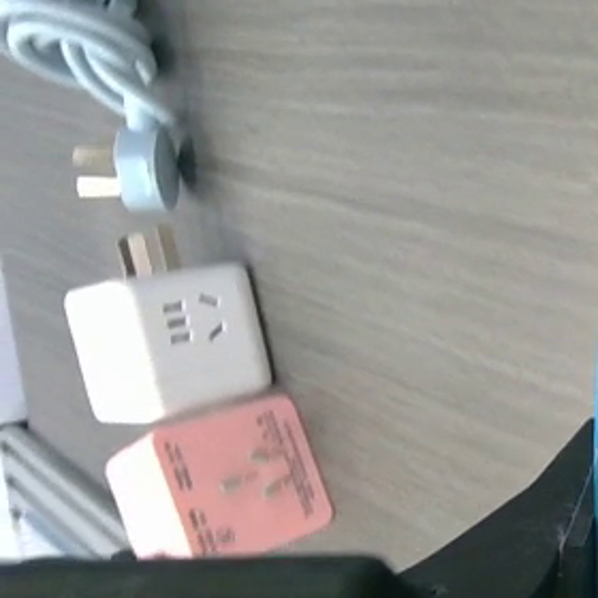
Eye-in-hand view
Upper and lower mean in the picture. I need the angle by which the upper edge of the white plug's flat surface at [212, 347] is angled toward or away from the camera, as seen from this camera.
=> away by 3 deg
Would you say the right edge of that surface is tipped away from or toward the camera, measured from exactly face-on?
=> away
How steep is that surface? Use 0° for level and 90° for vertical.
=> 87 deg
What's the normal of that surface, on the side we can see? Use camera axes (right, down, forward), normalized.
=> (0.43, -0.09, -0.90)
